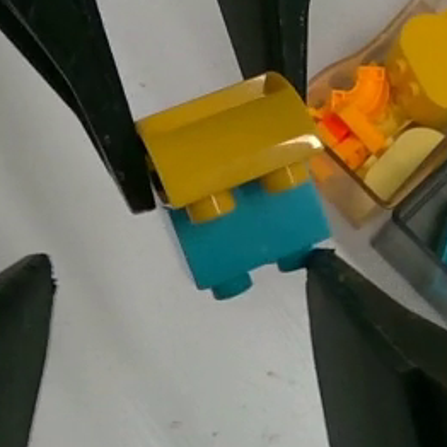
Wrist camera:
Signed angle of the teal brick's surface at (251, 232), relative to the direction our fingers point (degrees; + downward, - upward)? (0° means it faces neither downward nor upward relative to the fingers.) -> -35
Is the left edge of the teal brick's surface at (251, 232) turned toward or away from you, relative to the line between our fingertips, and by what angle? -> 9° toward me
